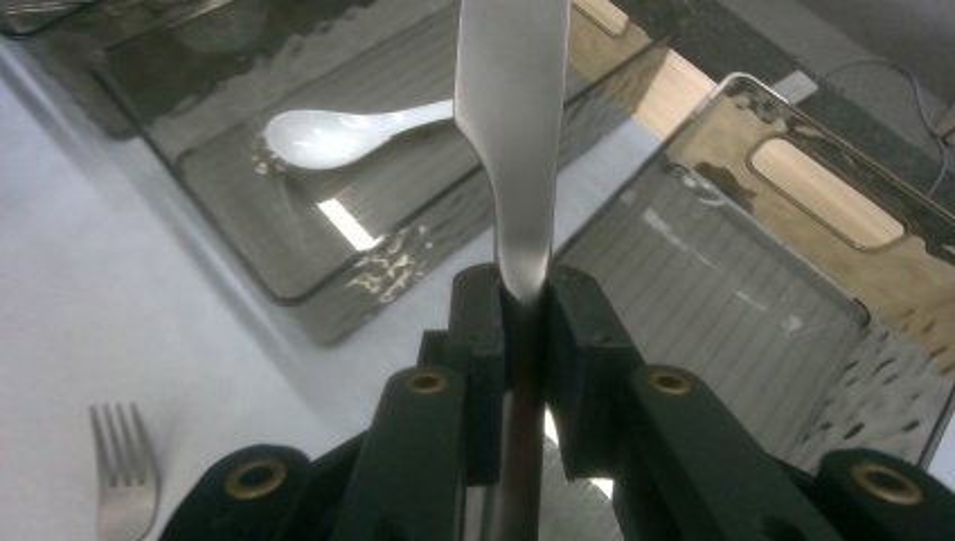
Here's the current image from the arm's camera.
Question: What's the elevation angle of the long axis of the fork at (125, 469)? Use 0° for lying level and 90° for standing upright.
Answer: 1°

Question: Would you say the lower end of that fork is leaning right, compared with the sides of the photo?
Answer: yes

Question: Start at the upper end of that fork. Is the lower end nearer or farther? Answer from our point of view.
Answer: nearer

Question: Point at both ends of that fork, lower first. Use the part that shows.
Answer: (136, 540) and (115, 400)

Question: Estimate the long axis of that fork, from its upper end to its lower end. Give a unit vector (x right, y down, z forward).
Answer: (0.38, 0.87, -0.32)

